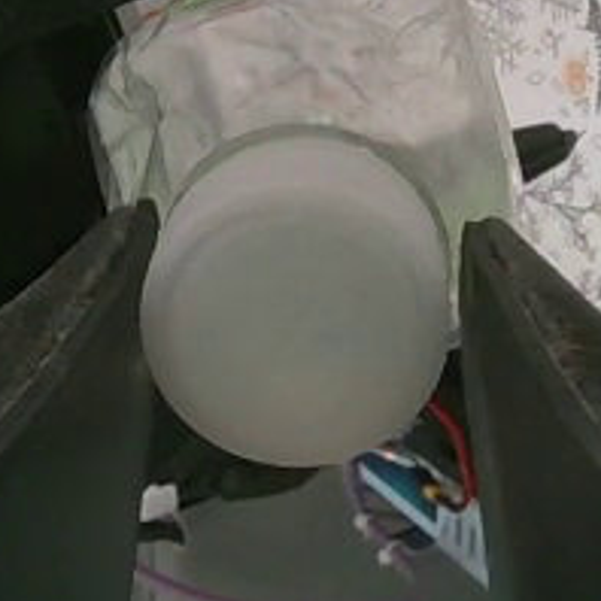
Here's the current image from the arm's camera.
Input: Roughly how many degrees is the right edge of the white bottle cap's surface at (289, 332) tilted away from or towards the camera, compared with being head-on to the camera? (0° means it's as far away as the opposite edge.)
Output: 2 deg away.
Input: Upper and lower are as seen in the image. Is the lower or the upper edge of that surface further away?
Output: Lower.
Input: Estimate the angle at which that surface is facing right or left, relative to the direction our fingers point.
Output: 5 deg right.
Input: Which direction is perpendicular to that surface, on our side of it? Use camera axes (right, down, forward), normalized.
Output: (0.04, 0.39, -0.92)
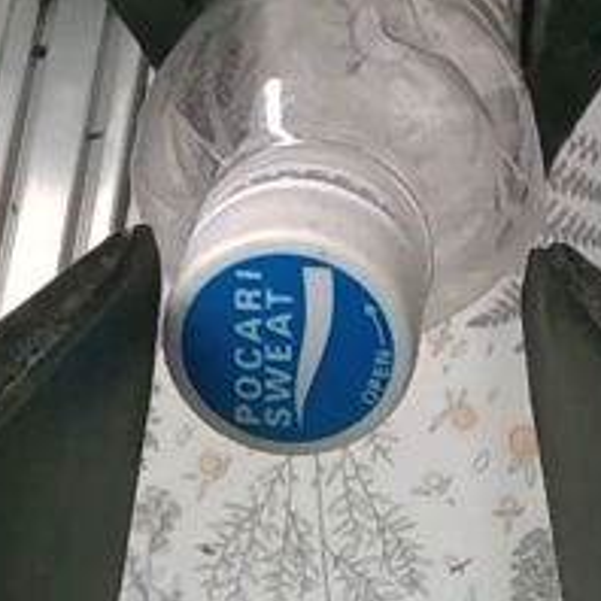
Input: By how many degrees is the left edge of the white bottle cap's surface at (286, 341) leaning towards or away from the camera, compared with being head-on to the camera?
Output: 6 deg away.
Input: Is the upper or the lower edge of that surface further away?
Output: Lower.
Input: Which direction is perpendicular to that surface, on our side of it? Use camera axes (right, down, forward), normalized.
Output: (-0.09, 0.46, -0.88)
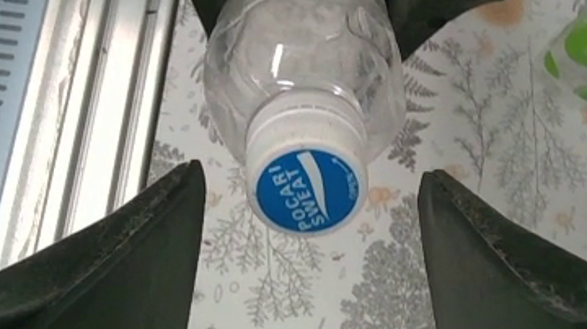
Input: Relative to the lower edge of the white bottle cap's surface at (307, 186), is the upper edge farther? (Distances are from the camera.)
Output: No.
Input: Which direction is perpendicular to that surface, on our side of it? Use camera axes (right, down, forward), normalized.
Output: (0.00, 0.59, -0.81)
